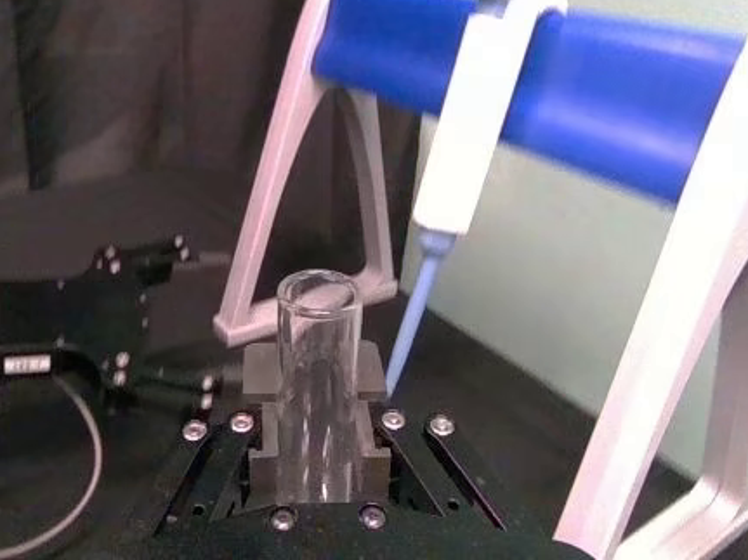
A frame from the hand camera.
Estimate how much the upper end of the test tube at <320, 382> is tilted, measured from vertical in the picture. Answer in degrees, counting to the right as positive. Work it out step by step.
Ends: upper <316, 271>; lower <323, 504>
Result: -2

